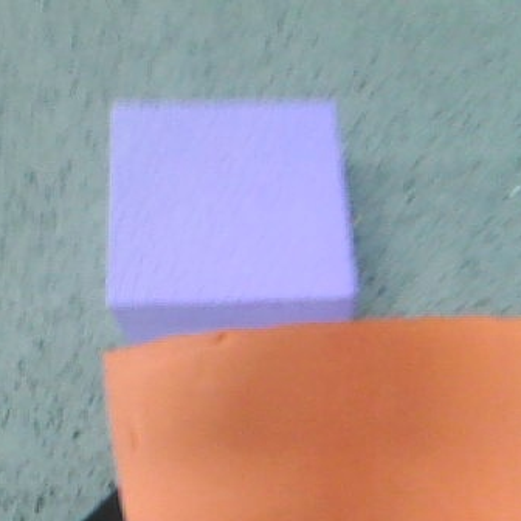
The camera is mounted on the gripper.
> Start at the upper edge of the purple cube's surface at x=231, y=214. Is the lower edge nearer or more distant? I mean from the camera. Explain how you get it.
Normal (right, down, forward): [-0.06, -0.50, -0.86]
Result: nearer
